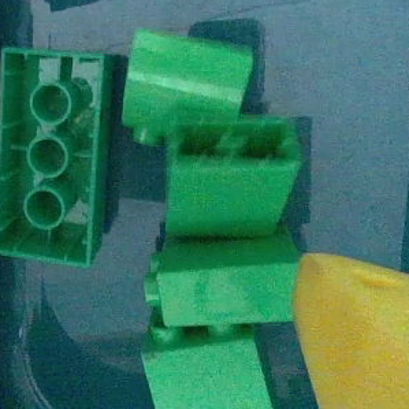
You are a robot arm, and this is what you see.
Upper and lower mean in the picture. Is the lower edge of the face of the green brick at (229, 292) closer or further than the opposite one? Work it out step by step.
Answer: Normal (right, down, forward): (0.02, 0.27, -0.96)
Result: further
